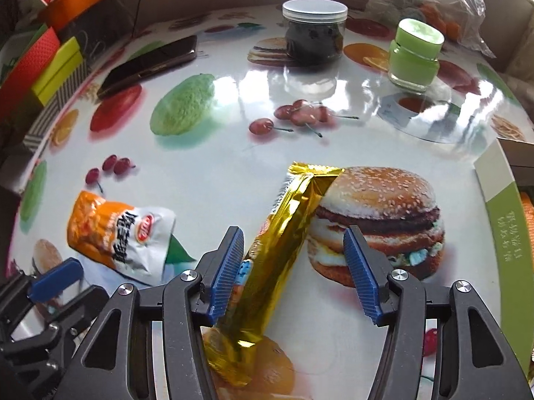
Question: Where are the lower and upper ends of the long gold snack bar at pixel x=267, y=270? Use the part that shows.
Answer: x=217, y=378 and x=315, y=157

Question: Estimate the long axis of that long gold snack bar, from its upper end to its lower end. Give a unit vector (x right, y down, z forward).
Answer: [-0.41, 0.86, -0.31]

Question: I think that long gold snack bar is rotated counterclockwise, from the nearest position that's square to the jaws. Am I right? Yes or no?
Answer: no

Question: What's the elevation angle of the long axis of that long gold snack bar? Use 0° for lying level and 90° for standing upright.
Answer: 2 degrees

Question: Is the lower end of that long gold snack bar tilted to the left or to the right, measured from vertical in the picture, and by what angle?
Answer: left by 24 degrees

